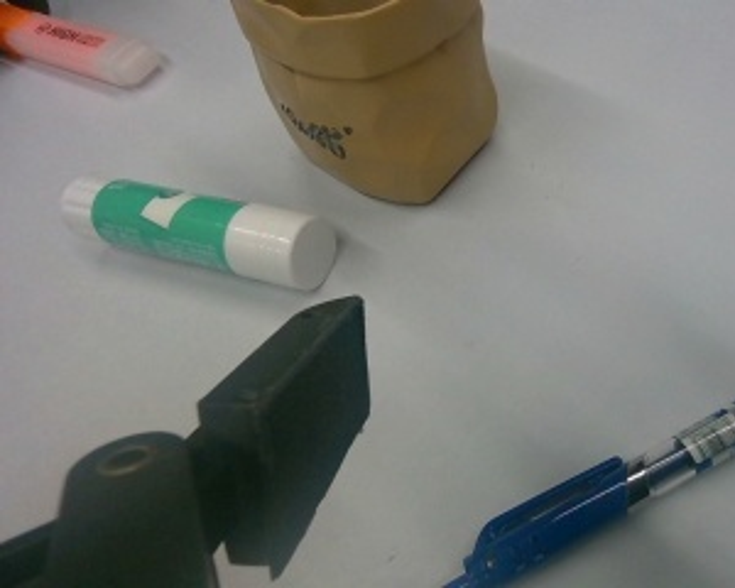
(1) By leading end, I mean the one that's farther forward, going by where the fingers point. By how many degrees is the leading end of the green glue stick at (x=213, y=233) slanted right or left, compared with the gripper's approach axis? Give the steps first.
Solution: Ends: left (x=61, y=201); right (x=334, y=258)
Axis, right to left (right, down, forward): x=-0.87, y=-0.20, z=0.46
Fingers: x=0.25, y=-0.31, z=0.92
Result: Left by 75°
